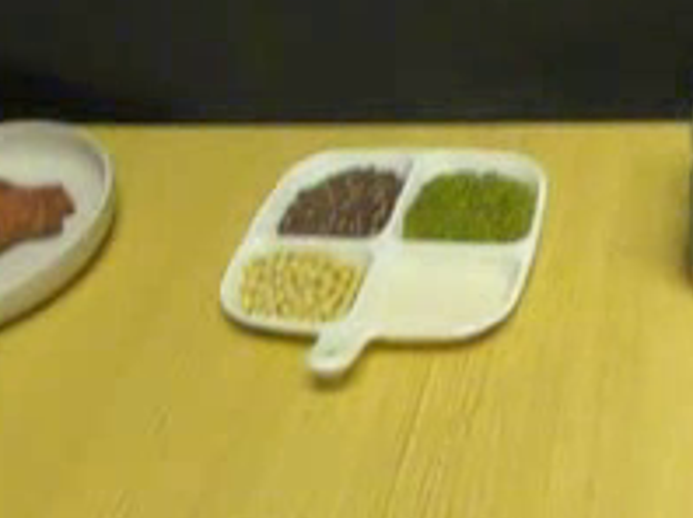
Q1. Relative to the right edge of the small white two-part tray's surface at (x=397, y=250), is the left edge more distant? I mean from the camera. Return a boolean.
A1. true

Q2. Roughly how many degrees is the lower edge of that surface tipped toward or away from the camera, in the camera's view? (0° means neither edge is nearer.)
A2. toward the camera by 50°

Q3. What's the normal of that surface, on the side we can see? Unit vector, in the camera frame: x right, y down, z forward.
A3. x=-0.19, y=-0.76, z=-0.63

